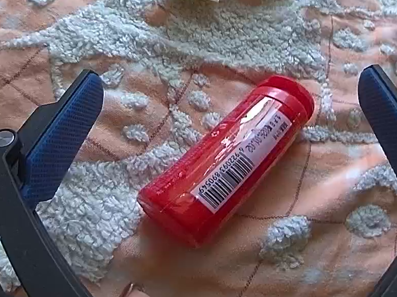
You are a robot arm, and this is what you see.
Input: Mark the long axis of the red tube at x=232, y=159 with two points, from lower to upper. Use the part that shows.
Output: x=163, y=231 and x=296, y=80
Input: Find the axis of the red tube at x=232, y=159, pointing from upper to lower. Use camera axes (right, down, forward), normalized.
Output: x=-0.63, y=0.66, z=-0.42
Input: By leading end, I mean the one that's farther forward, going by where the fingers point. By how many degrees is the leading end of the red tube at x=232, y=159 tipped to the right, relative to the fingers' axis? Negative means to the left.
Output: 36
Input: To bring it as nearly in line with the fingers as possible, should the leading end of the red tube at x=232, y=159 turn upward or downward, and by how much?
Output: turn it 11° downward
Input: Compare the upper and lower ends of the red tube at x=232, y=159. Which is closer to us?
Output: the lower end
